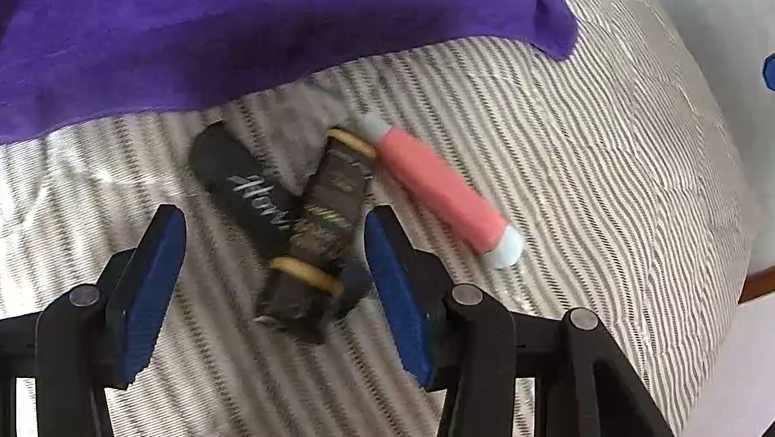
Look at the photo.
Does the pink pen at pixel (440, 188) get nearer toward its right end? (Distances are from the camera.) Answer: No
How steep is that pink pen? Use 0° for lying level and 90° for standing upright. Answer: 1 degree
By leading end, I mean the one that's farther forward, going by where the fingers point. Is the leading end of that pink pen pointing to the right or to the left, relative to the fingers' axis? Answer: Left
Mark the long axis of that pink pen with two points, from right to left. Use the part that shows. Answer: (516, 262) and (361, 114)
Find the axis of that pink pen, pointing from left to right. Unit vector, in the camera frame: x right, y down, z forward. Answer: [0.72, 0.67, 0.18]
